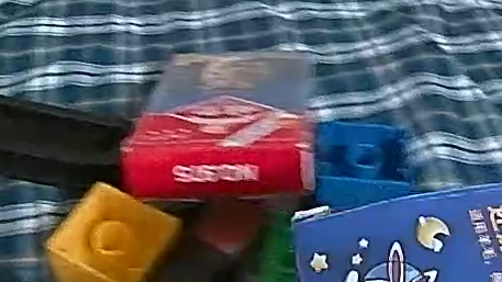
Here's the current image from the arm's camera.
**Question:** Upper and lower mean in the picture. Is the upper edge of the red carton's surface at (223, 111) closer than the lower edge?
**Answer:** no

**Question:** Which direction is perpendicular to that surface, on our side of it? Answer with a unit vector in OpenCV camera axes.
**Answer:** x=-0.06, y=-0.88, z=-0.47

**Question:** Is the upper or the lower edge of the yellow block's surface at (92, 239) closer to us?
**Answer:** lower

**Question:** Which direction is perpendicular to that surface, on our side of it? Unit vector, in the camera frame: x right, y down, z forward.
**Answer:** x=0.07, y=-0.63, z=-0.78

